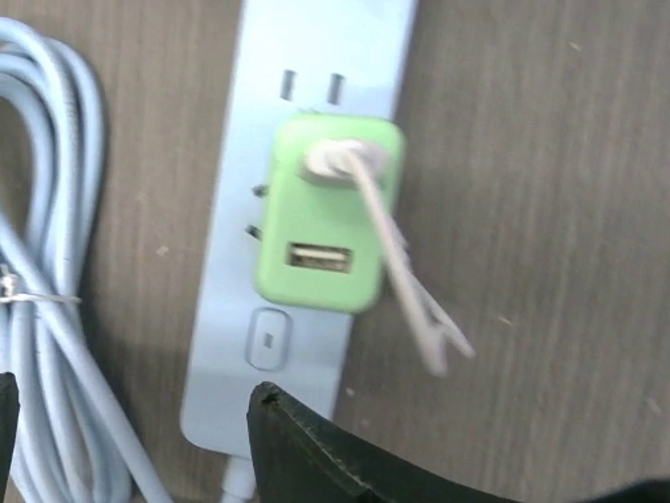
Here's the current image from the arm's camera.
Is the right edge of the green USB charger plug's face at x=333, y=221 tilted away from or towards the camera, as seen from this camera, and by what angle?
3° away
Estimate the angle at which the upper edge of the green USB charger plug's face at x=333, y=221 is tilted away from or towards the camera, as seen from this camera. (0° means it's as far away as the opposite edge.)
2° towards
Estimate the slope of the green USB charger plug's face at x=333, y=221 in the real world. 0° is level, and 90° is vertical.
3°
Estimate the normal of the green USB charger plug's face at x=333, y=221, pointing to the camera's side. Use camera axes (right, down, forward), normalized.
(0.05, 0.08, -1.00)
